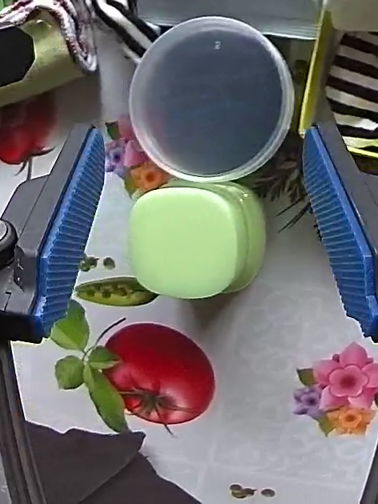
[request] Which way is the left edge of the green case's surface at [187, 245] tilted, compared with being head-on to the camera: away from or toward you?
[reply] Away
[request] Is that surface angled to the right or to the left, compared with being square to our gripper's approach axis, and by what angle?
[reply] Left by 21 degrees
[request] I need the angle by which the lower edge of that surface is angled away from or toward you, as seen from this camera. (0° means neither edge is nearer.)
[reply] Away by 7 degrees
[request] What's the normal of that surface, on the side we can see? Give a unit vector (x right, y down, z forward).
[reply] (-0.32, 0.14, -0.94)
